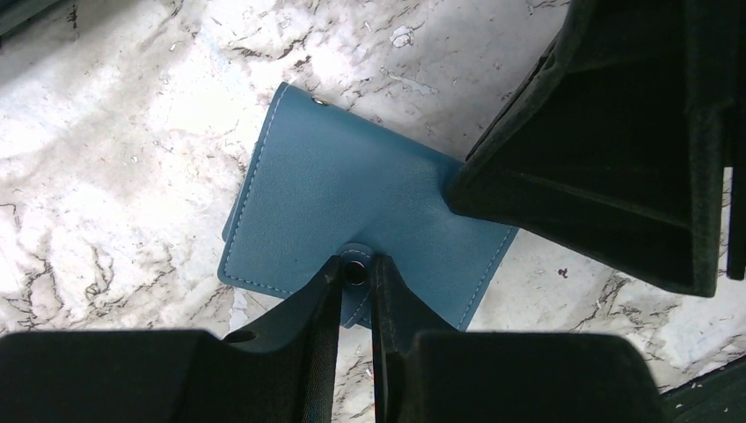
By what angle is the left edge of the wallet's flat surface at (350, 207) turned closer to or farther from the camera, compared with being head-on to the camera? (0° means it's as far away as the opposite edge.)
0 degrees
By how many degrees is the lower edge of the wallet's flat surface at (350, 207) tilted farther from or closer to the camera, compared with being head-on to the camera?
farther from the camera by 14 degrees
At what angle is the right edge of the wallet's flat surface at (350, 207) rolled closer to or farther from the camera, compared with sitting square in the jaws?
farther from the camera by 3 degrees
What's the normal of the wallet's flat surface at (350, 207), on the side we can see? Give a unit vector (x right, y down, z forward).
[0.06, 0.25, -0.97]
